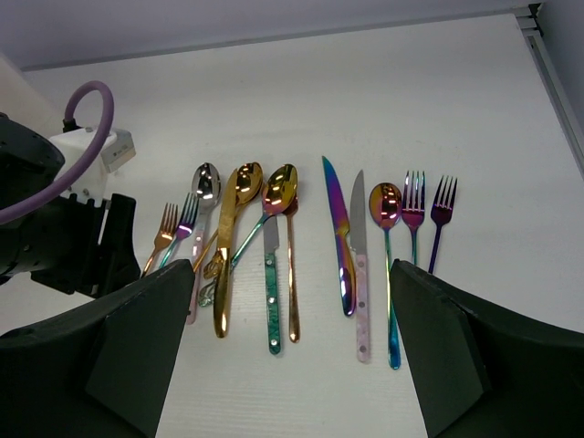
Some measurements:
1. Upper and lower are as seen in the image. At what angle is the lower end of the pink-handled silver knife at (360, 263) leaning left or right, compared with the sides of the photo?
3 degrees right
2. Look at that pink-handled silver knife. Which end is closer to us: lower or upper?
the lower end
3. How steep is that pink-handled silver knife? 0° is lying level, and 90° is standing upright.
1 degree
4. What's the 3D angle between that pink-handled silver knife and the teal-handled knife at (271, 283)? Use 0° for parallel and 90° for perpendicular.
7 degrees
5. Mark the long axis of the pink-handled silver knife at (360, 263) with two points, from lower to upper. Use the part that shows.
(364, 361) and (355, 170)
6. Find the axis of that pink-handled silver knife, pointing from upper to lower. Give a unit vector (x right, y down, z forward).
[-0.04, 0.89, -0.46]
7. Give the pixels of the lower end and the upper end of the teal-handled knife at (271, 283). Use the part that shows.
(274, 354) and (269, 216)
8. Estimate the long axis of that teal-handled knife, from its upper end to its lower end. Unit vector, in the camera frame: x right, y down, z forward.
[0.06, 0.87, -0.50]
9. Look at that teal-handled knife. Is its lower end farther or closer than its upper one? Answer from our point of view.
closer
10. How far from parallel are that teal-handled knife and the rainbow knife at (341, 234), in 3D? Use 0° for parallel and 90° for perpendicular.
1 degree
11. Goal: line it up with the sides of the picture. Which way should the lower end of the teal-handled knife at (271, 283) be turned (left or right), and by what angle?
turn it 2 degrees left
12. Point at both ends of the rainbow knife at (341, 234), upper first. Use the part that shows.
(329, 155) and (352, 315)
